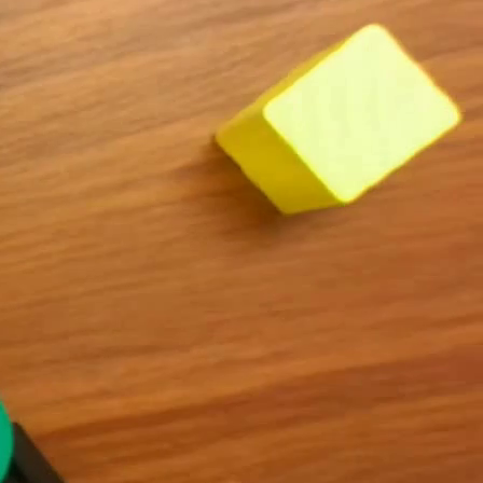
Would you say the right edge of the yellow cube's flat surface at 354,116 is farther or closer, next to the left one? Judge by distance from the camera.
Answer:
Farther.
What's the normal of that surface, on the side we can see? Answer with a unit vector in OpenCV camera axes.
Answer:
[0.34, -0.02, -0.94]
